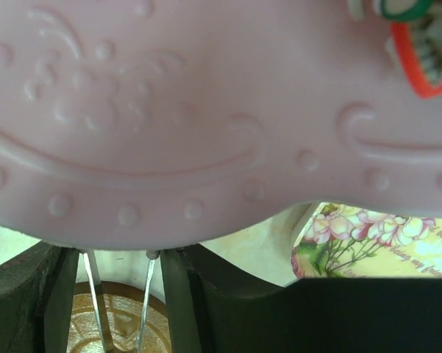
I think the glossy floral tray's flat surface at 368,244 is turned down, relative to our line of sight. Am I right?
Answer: yes
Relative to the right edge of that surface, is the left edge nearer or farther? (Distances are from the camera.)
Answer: nearer
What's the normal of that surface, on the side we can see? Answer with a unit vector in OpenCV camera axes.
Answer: (0.21, 0.30, -0.93)
